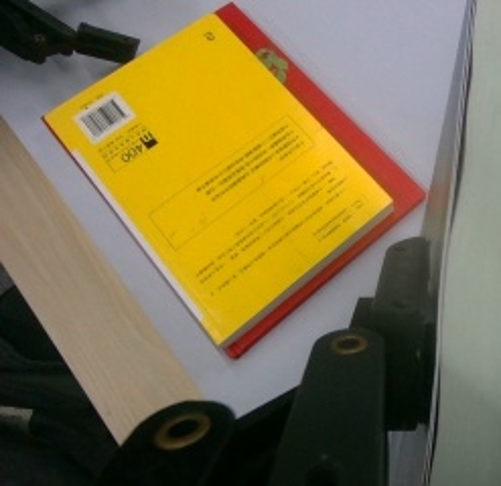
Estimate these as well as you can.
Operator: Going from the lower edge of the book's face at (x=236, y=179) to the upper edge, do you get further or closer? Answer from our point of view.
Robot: further
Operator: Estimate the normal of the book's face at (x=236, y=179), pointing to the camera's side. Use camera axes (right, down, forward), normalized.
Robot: x=-0.34, y=-0.29, z=-0.89
